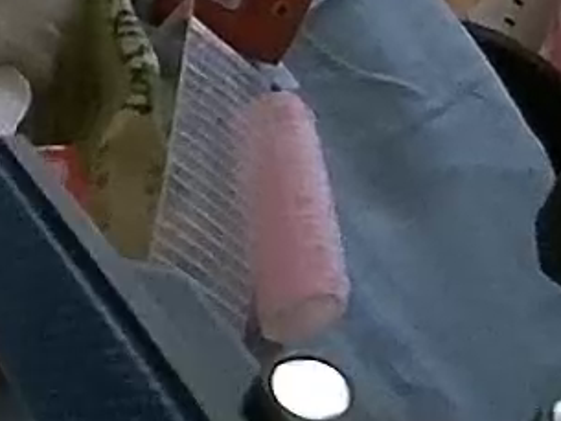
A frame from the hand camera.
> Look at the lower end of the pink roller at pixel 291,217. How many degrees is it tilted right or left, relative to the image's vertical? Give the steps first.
Ends: lower 300,348; upper 274,87
Result: Right by 6°.
